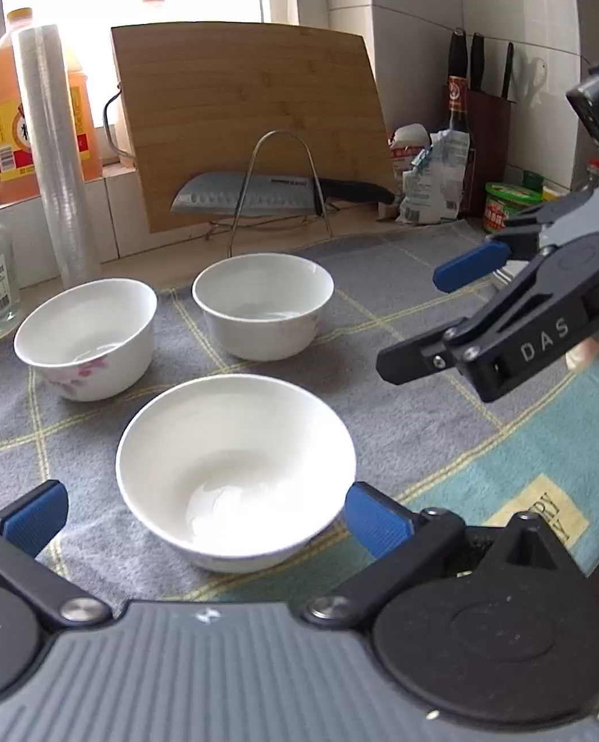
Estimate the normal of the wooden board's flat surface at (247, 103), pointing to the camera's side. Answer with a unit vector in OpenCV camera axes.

(0.52, 0.27, -0.81)

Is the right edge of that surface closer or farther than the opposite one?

Farther.

